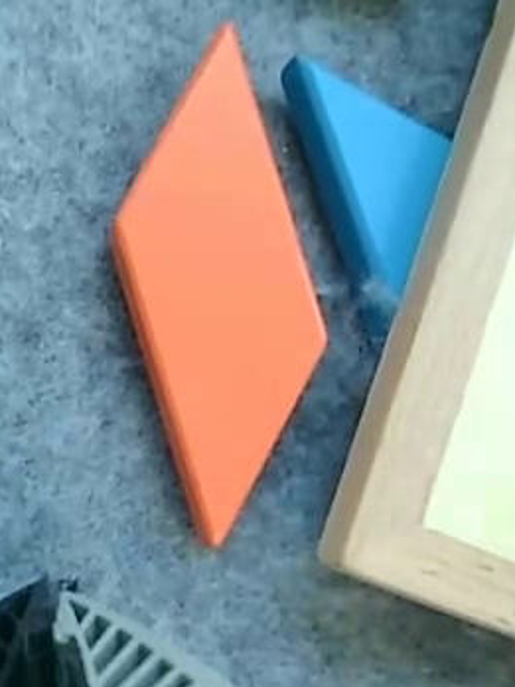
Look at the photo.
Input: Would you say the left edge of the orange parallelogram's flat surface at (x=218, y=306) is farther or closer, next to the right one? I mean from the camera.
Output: closer
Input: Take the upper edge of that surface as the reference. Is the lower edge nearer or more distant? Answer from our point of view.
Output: nearer
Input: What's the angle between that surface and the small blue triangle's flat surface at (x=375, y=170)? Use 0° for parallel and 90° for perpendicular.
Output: 4 degrees
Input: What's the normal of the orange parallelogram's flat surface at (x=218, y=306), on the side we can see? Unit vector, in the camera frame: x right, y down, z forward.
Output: (0.27, -0.17, -0.95)
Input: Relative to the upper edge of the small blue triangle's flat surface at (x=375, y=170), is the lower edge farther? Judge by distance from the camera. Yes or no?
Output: no
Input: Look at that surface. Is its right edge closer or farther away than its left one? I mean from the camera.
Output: farther away
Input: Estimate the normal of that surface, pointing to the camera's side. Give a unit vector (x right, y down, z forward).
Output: (0.34, -0.16, -0.93)
